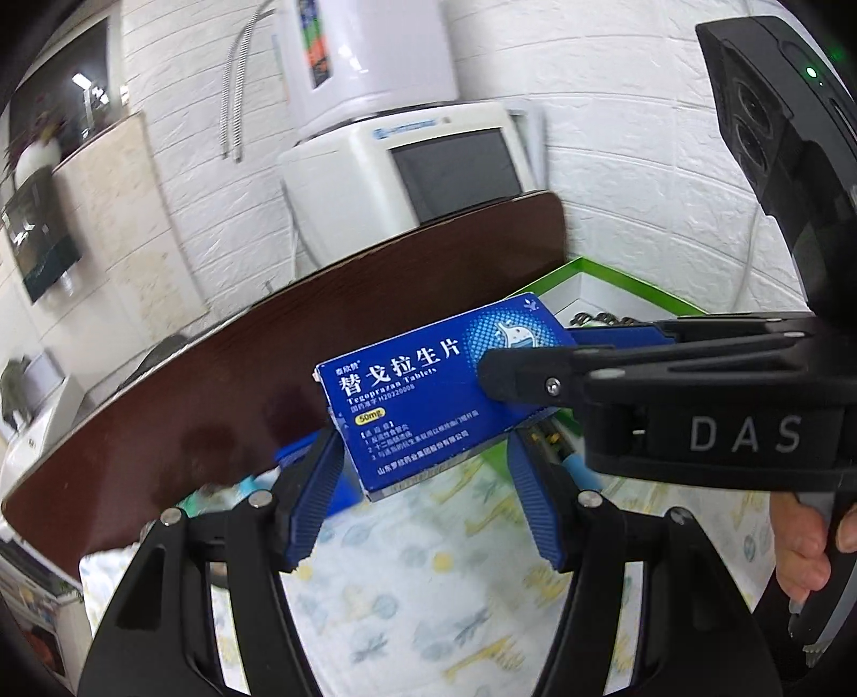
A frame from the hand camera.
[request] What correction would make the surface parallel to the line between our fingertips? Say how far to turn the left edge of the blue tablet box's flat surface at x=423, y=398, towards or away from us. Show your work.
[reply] Normal (right, down, forward): [0.10, -0.56, -0.82]
Line between the fingertips: [1.00, 0.01, 0.01]
Result: Turn it away from us by 5°.
